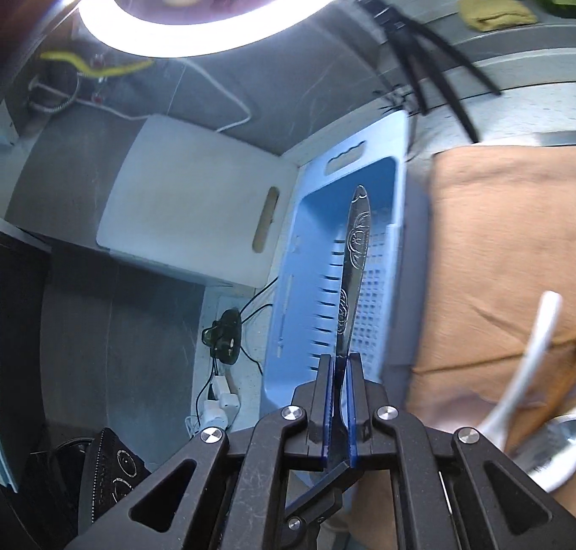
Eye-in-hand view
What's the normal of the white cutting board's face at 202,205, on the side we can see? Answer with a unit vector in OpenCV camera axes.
x=0.43, y=0.00, z=-0.90
